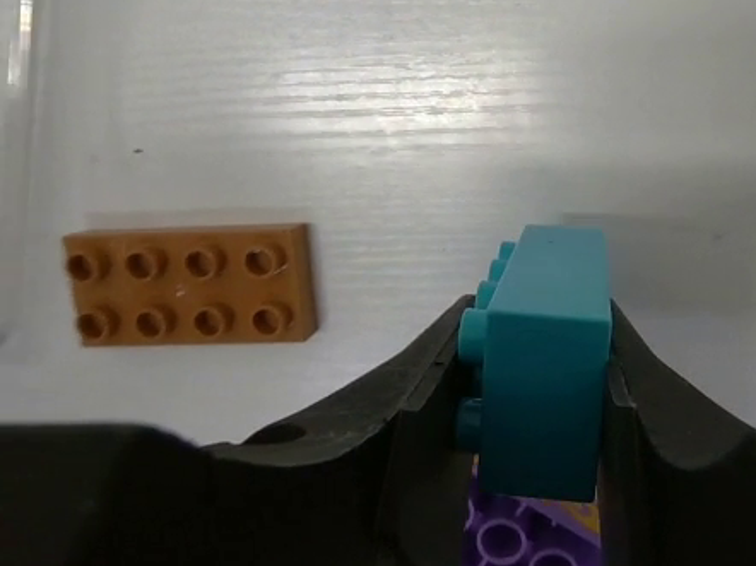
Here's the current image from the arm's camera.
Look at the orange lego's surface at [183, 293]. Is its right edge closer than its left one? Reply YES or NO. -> YES
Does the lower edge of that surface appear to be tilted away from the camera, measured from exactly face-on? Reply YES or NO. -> YES
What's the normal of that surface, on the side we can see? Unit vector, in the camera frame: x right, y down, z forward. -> [-0.29, 0.23, -0.93]
